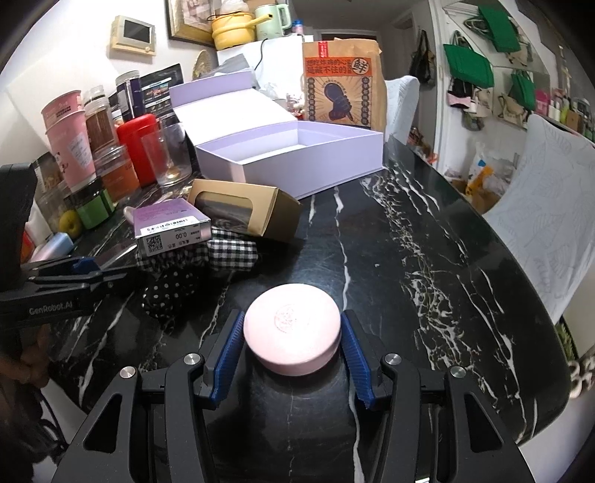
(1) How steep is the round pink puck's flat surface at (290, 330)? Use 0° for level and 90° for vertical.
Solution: 2°
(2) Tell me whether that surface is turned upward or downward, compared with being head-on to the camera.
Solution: up
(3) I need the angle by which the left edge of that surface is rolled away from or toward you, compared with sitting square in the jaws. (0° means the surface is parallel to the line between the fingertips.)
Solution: 6° away
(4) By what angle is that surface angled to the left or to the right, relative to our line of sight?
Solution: 7° left
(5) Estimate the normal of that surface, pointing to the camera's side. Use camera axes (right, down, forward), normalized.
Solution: x=-0.09, y=-0.77, z=-0.63
